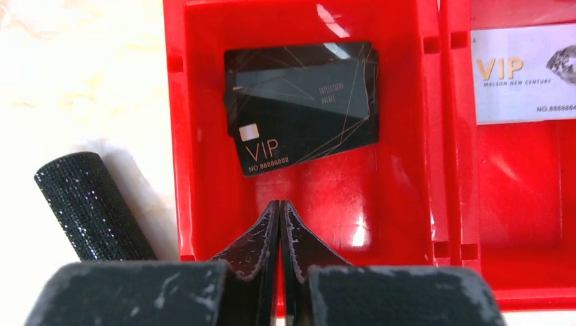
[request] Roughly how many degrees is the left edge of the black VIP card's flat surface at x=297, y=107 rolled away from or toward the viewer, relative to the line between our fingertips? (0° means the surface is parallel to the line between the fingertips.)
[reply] away from the viewer by 2°
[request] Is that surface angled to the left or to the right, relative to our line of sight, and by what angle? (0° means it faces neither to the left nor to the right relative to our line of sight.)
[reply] 0°
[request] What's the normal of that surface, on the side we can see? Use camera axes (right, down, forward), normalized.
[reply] x=-0.03, y=0.09, z=-1.00
